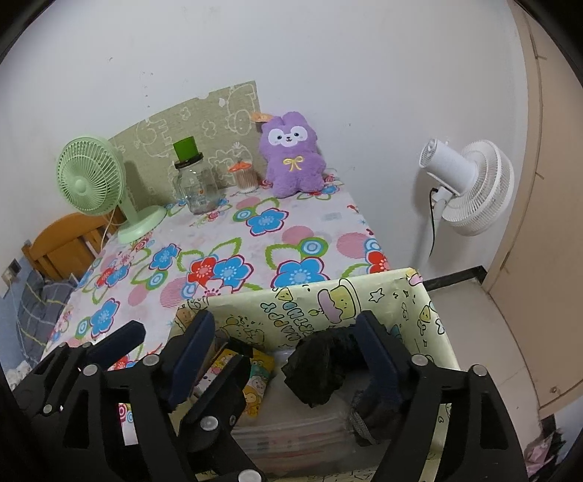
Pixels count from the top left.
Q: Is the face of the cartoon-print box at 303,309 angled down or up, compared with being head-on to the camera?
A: down
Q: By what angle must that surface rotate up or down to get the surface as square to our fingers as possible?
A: turn it 18 degrees up
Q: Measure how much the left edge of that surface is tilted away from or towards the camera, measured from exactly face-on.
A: 5 degrees towards the camera
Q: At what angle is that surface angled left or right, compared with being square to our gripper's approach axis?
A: 0 degrees
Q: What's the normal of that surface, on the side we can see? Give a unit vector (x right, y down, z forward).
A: (0.03, 0.49, -0.87)
